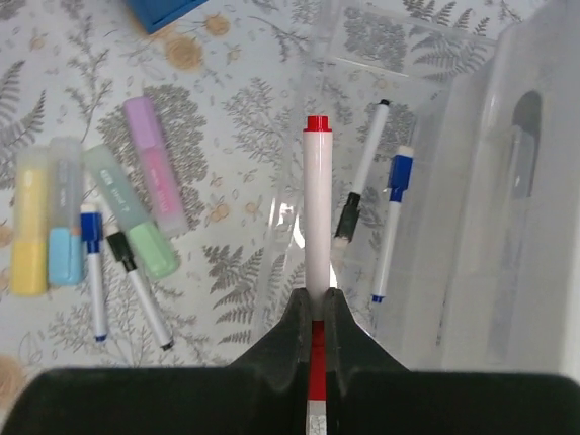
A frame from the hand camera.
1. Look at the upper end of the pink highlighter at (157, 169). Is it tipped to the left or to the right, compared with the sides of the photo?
left
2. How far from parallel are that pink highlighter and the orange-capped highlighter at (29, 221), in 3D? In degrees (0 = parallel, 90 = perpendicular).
16 degrees
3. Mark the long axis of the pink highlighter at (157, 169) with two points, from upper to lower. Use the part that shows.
(136, 98) and (176, 235)
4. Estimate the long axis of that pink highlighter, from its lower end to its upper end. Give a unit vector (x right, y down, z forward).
x=-0.26, y=-0.96, z=0.03
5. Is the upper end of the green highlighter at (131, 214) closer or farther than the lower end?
farther
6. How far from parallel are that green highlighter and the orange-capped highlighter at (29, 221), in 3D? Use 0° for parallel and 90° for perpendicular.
29 degrees
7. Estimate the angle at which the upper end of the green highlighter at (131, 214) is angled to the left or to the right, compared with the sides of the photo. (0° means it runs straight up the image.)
30 degrees left
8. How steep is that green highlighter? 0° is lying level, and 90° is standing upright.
3 degrees
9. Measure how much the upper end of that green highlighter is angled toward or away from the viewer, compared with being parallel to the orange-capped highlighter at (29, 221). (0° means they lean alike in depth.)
8 degrees away
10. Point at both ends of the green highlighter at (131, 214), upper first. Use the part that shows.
(93, 148) and (167, 275)
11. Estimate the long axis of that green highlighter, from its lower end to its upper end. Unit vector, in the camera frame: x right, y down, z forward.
x=-0.50, y=-0.86, z=0.11
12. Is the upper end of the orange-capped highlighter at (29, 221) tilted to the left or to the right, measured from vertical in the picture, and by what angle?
1 degree right
